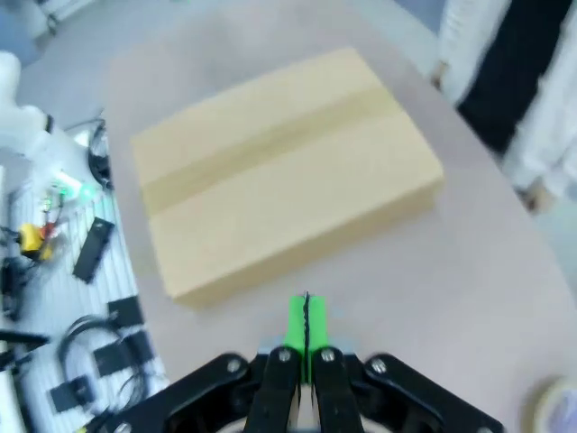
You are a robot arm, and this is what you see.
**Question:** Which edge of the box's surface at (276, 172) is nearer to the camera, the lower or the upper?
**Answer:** The lower edge.

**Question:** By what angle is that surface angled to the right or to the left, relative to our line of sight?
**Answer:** 11 degrees to the left.

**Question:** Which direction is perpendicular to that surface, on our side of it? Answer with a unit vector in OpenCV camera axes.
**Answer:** [-0.14, -0.37, -0.92]

